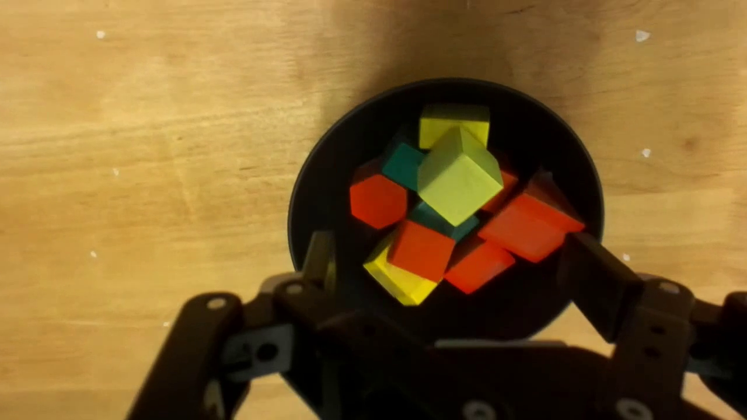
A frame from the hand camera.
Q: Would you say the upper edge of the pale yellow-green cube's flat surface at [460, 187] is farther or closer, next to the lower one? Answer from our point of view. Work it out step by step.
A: Normal (right, down, forward): x=-0.20, y=0.48, z=-0.85
Result: Closer.
